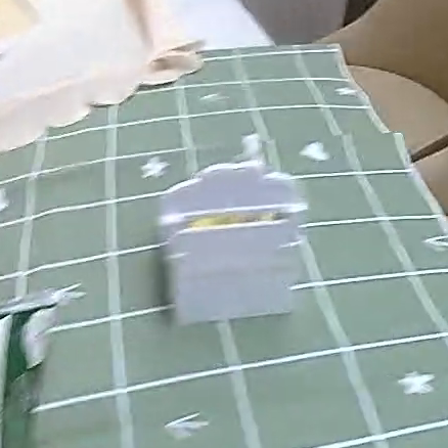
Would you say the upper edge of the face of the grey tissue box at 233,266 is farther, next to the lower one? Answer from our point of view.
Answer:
Nope.
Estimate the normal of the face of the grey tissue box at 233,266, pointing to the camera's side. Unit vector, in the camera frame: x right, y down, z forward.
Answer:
(0.09, 0.60, -0.79)
